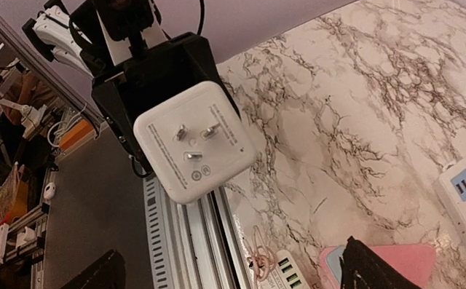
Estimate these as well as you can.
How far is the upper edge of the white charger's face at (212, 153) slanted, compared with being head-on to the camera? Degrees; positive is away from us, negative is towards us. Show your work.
Normal (right, down, forward): x=0.22, y=-0.09, z=-0.97
Result: 3
